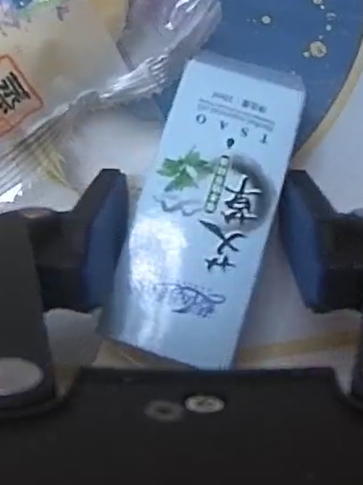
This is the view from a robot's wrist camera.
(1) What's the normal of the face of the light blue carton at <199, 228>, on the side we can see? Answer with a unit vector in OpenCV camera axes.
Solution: (0.03, -0.18, -0.98)
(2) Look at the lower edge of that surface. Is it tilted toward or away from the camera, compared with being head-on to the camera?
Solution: toward
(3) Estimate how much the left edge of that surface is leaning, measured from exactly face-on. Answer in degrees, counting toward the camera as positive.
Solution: 3
